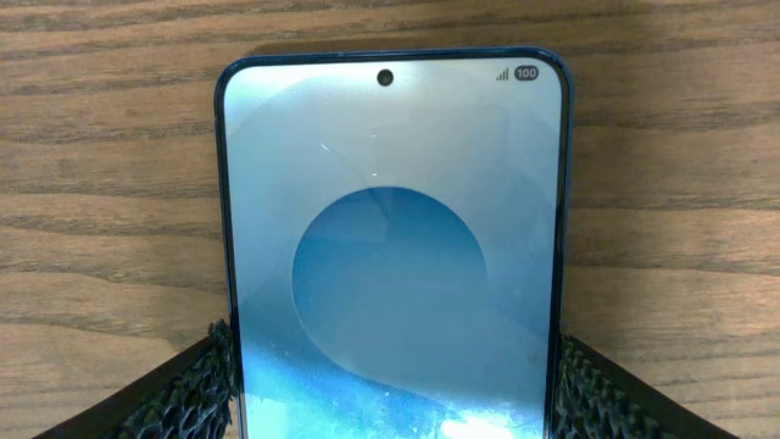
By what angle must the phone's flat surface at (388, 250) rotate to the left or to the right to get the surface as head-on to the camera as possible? Turn it right by 3°.
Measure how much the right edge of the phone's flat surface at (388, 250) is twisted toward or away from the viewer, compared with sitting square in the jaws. Toward by 3°.
